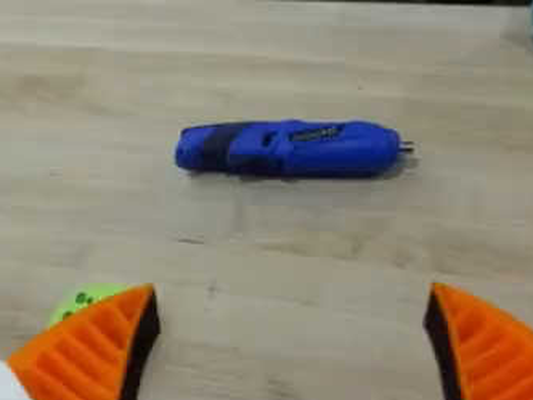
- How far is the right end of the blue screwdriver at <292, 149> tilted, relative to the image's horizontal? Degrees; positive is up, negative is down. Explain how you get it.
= Ends: right <411, 151>; left <175, 148>
Result: -1
